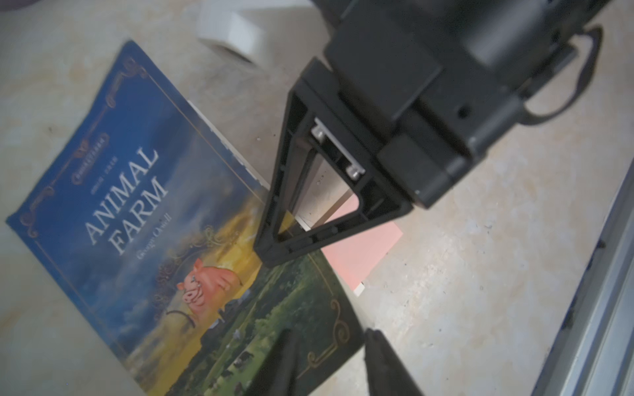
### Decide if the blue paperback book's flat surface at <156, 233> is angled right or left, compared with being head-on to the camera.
left

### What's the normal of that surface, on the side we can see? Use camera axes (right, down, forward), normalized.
[-0.25, -0.05, -0.97]

